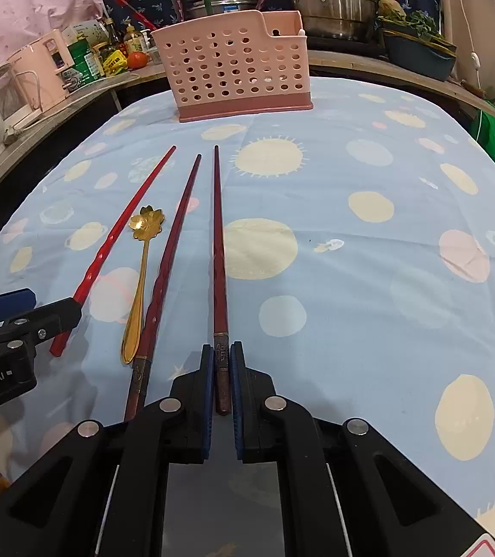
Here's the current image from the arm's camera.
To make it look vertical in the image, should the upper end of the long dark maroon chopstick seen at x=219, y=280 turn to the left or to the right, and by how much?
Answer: Turn it right by 2 deg
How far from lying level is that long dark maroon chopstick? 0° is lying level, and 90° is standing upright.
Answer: 2 deg
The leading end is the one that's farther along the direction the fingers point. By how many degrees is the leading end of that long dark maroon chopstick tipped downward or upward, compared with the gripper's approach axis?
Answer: Up by 40 deg
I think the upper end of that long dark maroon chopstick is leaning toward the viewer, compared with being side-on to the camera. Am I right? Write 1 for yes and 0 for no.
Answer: 0
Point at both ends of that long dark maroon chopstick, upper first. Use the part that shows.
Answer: x=216, y=145 and x=223, y=415
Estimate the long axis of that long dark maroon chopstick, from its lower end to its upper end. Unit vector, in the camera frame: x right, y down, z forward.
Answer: x=-0.08, y=-0.79, z=0.60
